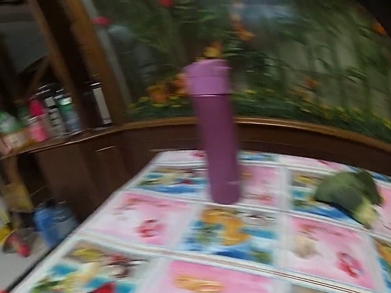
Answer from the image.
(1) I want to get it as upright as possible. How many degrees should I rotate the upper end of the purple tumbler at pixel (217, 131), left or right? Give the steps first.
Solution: Ends: upper (200, 60); lower (225, 204)
Axis, lower to upper (right, down, forward): [-0.13, -0.95, -0.29]
Up: [-0.11, -0.96, -0.25]
Result: Turn it 1° right
